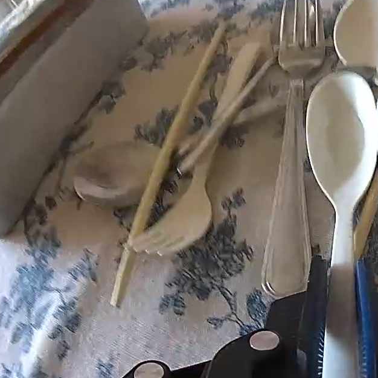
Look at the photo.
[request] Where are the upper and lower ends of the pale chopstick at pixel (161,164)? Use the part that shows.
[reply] (225,28) and (115,306)
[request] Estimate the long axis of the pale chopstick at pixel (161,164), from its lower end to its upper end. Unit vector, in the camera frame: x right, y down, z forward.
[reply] [0.29, -0.85, 0.45]
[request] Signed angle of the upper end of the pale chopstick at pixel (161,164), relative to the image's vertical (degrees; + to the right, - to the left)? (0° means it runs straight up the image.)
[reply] 22
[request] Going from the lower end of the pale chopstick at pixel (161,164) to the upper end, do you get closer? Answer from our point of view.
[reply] no
